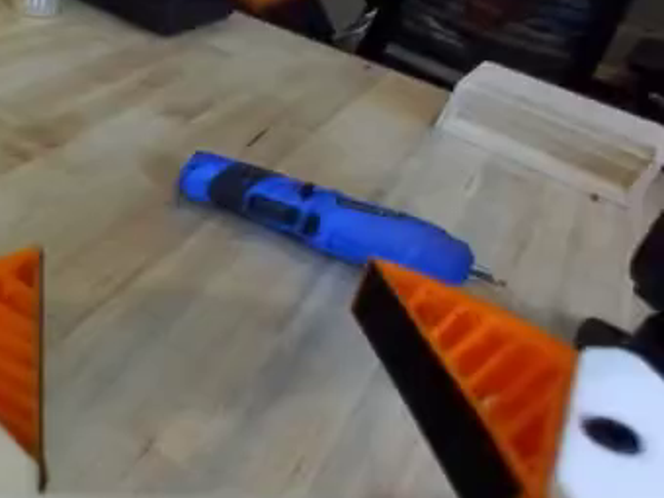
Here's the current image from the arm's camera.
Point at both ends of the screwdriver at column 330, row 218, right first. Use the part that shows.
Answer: column 504, row 277 and column 182, row 168
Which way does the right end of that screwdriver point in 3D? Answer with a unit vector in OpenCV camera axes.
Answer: (0.93, 0.36, 0.03)
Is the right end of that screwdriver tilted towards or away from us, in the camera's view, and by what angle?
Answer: Away from us by 1 degree
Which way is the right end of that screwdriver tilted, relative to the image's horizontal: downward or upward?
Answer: Downward
